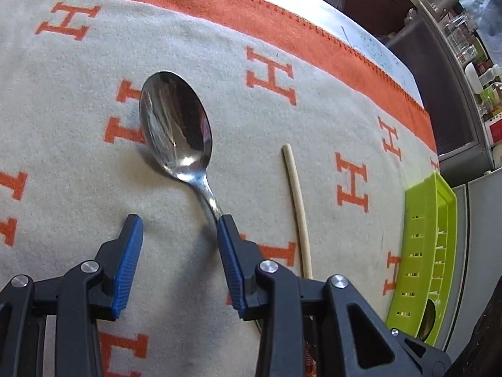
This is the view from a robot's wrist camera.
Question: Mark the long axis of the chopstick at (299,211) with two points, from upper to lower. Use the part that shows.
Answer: (285,143) and (307,280)

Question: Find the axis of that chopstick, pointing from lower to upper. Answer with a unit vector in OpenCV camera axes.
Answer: x=-0.18, y=-0.98, z=0.12

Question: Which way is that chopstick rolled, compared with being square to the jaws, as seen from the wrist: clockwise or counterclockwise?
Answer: counterclockwise

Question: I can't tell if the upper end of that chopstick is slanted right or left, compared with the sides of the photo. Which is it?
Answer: left

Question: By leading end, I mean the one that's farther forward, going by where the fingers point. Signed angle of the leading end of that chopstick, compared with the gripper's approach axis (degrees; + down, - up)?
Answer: -57

